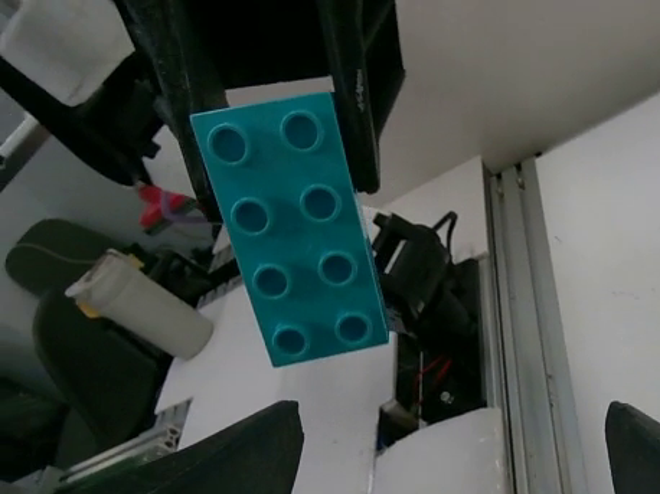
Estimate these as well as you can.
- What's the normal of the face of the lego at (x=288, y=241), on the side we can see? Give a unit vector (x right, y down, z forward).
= (-0.14, 0.07, -0.99)
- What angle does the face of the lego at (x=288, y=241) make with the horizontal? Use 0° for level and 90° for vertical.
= 61°
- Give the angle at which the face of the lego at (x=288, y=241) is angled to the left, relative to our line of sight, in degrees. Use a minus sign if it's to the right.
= 12
